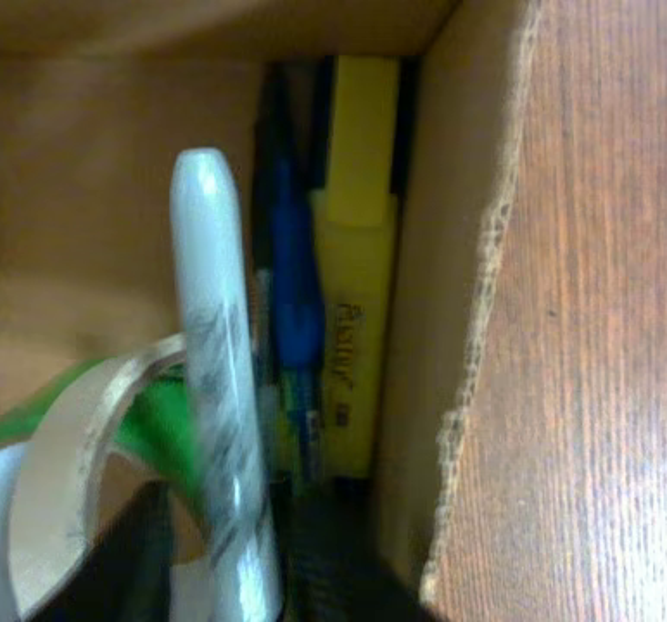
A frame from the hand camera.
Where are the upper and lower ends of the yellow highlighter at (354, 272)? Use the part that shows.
(359, 56) and (349, 477)
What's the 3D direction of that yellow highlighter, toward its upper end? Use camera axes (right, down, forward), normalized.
x=0.02, y=-0.99, z=-0.11
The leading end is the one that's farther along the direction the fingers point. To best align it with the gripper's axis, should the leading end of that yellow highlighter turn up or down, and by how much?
turn it 71 degrees down
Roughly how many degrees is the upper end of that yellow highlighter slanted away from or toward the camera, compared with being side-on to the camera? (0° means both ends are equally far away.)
3 degrees toward the camera
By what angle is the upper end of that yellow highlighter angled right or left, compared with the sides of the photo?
1 degree right
